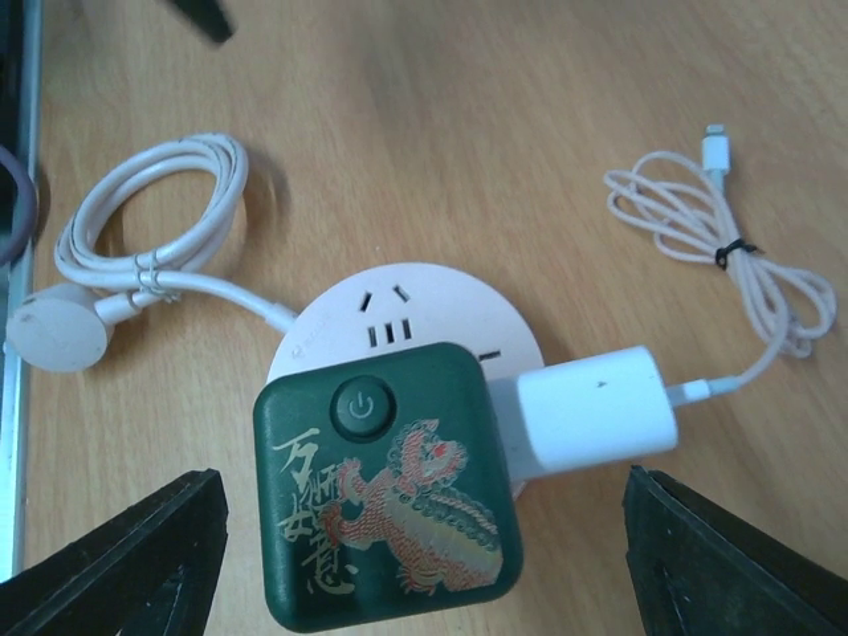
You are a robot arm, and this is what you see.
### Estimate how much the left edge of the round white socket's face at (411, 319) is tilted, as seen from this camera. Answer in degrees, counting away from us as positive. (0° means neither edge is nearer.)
11

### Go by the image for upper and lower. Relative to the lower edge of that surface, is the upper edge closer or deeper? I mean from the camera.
Deeper

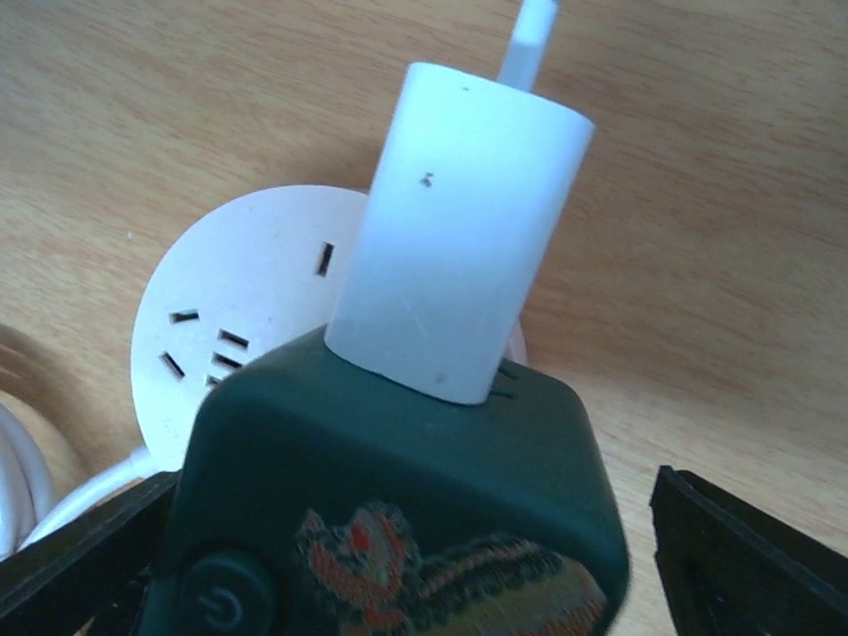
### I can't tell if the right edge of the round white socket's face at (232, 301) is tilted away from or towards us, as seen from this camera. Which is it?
Towards

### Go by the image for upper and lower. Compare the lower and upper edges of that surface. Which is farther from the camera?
Lower

